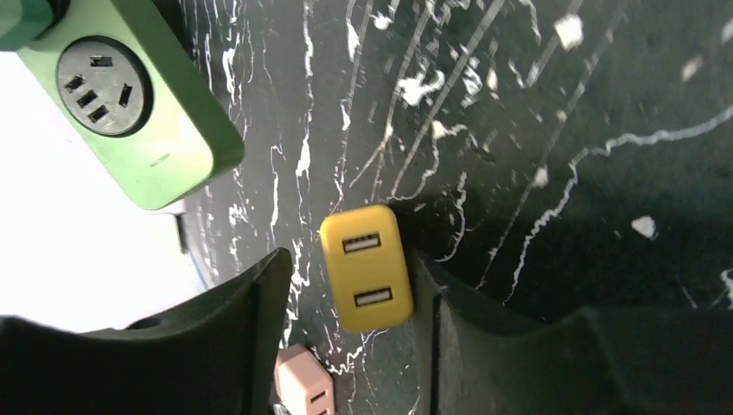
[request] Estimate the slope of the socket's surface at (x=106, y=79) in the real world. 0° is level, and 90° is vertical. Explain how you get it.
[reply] Normal (right, down, forward): [-0.14, 0.38, -0.92]
Up: [-0.81, 0.22, -0.55]
Result: 46 degrees
